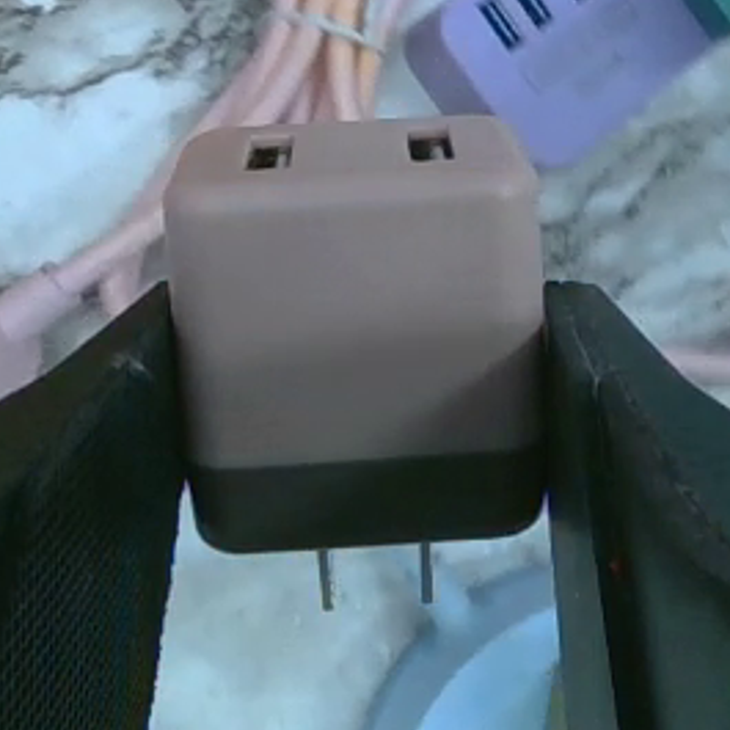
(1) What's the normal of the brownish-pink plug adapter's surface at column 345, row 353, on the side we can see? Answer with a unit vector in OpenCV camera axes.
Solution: [-0.01, 0.45, -0.89]
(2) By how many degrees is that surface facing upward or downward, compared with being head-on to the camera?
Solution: 26 deg downward
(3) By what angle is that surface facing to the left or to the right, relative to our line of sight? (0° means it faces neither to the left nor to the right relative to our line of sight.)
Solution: 2 deg to the left
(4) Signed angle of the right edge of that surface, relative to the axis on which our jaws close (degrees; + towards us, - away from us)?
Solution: -2
